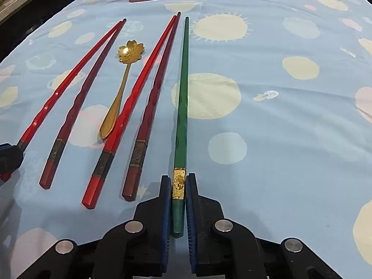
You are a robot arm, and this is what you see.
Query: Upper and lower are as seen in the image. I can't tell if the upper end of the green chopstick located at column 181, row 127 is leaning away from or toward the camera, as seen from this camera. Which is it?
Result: Away from the camera
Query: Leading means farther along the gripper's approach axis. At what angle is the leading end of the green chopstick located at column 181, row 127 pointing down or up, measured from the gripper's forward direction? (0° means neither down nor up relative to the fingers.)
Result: 37° up
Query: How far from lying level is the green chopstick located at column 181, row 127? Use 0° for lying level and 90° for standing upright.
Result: 1°
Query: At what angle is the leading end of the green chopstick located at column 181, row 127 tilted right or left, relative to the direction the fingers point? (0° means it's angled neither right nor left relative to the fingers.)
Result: 3° right
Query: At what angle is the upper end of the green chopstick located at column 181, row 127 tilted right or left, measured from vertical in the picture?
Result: 3° right
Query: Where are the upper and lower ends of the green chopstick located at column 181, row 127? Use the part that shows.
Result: column 187, row 16 and column 175, row 237
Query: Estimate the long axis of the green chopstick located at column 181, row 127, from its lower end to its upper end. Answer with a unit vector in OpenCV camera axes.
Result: [0.03, -0.81, 0.58]
